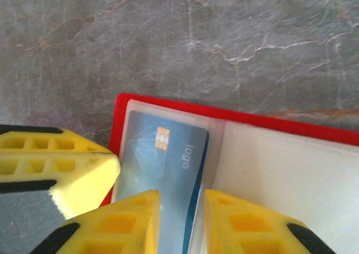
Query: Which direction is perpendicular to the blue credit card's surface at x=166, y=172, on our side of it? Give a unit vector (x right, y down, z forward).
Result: (-0.54, -0.01, -0.84)
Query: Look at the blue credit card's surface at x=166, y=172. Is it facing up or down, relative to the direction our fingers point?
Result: Up
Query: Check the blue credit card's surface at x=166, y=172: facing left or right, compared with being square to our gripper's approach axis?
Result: Left
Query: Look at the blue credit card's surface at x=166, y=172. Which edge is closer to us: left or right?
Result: The right edge
